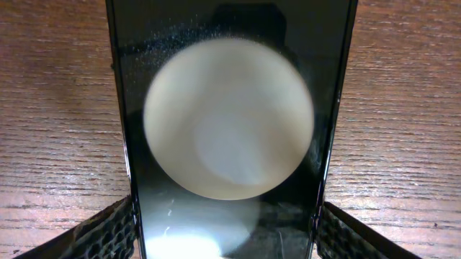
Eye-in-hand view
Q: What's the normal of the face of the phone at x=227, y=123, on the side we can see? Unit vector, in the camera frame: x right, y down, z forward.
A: [0.00, 0.31, -0.95]
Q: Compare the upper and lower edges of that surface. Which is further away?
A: the lower edge
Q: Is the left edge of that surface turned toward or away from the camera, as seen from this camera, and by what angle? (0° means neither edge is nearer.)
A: 1 deg away from the camera
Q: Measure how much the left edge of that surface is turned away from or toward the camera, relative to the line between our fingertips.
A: 0 deg
